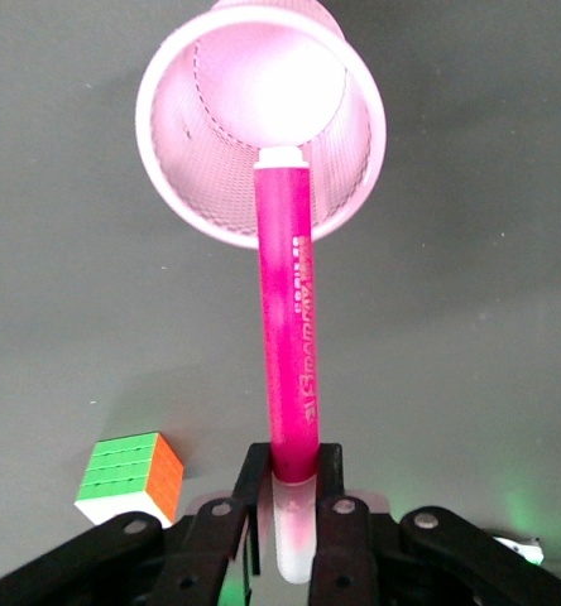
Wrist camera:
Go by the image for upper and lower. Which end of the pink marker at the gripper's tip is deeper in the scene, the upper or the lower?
lower
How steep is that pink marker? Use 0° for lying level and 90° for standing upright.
25°
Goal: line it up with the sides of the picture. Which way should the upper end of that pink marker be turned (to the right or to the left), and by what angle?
turn it 2° right
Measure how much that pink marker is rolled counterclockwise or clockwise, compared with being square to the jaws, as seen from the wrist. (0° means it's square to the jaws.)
0°
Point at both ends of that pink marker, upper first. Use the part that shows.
(283, 148) and (294, 483)
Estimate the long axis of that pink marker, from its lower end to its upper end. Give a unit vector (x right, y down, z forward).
x=-0.04, y=-0.97, z=-0.24
